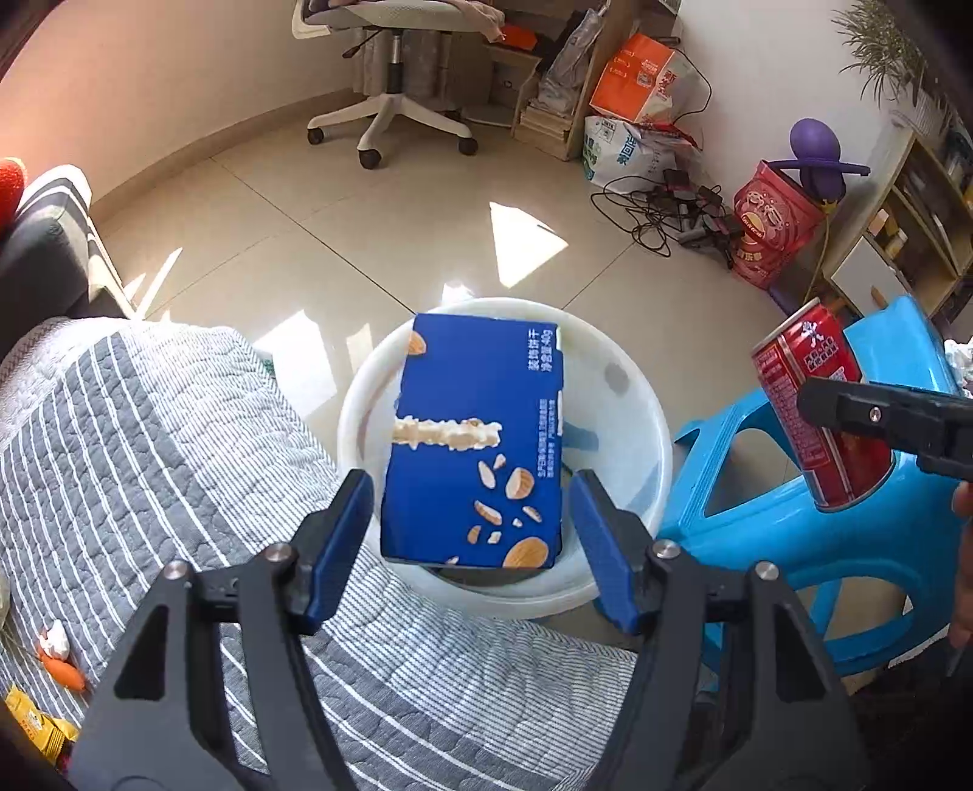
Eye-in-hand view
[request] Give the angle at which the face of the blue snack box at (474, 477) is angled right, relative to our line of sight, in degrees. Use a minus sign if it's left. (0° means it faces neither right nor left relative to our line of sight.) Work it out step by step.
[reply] Normal (right, down, forward): [0.04, -0.26, -0.96]
Result: 0
